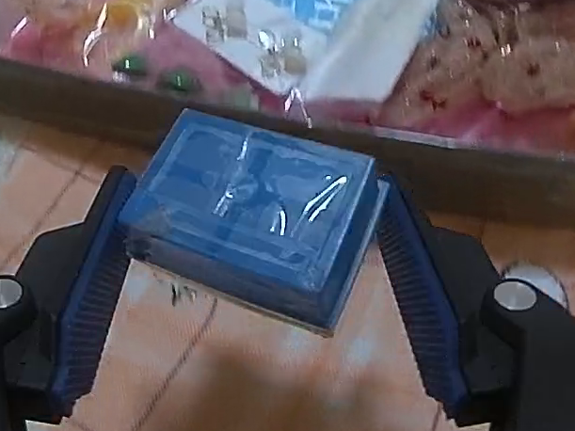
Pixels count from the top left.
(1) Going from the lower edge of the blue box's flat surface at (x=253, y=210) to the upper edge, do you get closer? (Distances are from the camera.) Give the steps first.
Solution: Normal (right, down, forward): x=-0.12, y=-0.45, z=-0.88
Result: no
